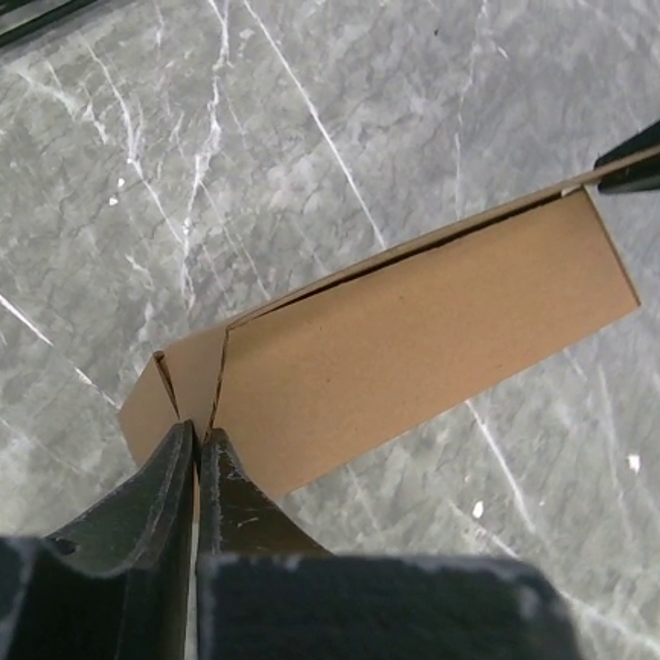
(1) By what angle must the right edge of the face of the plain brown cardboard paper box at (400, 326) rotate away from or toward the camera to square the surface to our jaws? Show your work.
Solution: Normal (right, down, forward): [0.47, -0.20, -0.86]
Line between the fingertips: [0.99, 0.02, 0.16]
Result: Turn it 18 degrees toward the camera.
